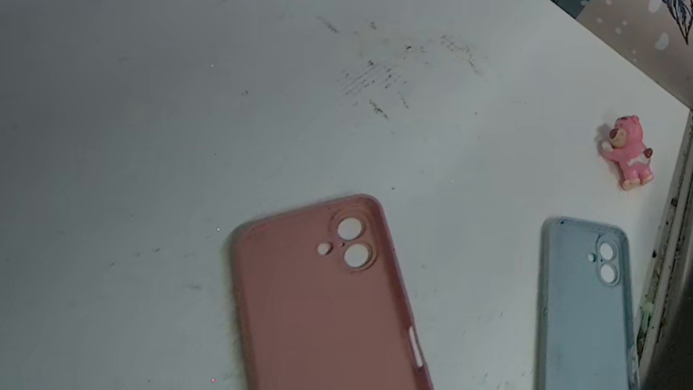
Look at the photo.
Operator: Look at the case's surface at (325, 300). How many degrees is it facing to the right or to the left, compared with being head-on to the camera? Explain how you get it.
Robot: Normal (right, down, forward): [0.31, -0.54, -0.78]
Result: Right by 19°
